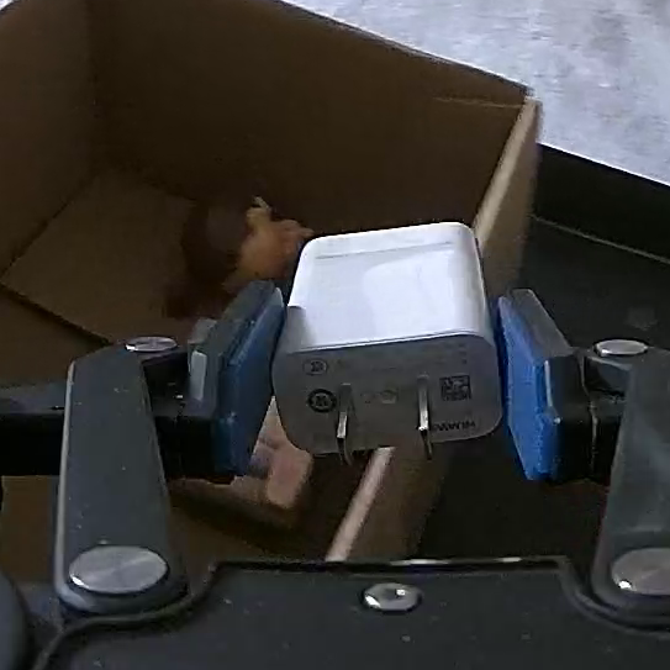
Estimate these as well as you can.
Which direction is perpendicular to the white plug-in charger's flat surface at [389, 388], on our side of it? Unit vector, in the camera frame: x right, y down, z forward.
[-0.07, 0.41, -0.91]

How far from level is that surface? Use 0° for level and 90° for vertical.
63°

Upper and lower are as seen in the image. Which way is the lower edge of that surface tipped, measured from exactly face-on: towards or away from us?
away from us

